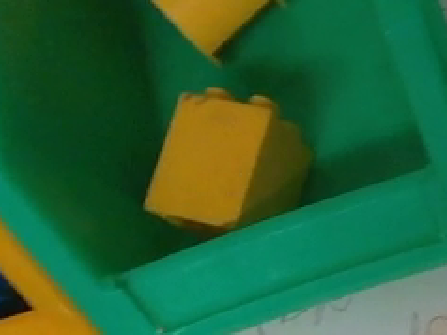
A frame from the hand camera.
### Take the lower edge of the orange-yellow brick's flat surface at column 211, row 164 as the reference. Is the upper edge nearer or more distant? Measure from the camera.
more distant

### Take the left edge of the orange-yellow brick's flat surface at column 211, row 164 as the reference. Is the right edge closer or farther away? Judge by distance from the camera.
closer

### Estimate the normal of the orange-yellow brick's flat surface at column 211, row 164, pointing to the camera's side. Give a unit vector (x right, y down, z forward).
(-0.46, -0.37, -0.81)

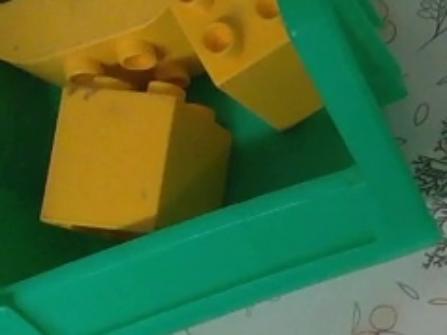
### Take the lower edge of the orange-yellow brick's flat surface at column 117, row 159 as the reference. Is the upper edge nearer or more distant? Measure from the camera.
more distant

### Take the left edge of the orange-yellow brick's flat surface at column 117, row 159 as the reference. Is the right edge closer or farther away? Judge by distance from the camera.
closer

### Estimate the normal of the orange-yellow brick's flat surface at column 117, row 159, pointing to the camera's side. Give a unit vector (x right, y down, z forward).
(-0.43, -0.27, -0.86)

